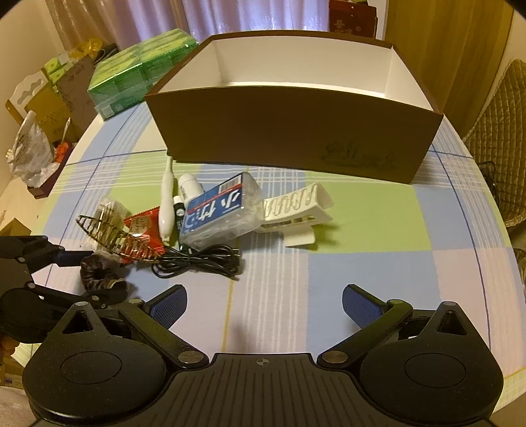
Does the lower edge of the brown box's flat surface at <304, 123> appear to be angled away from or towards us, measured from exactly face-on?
away
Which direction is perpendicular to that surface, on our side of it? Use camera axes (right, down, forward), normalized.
[-0.20, 0.83, -0.52]
